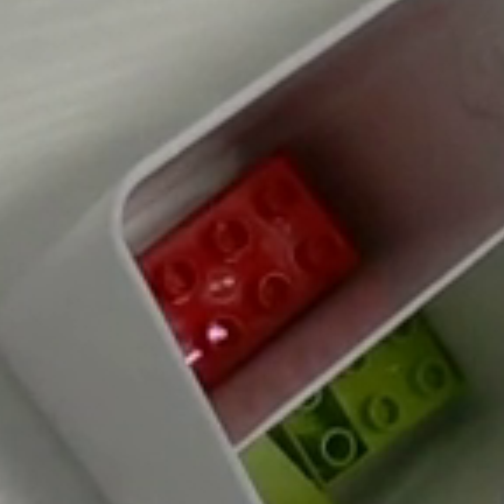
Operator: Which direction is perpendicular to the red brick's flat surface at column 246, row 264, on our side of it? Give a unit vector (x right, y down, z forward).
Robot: [0.35, -0.26, -0.90]
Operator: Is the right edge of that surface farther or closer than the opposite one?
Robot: Farther.
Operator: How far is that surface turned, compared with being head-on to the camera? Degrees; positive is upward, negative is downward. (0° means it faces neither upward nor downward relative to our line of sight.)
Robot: 15
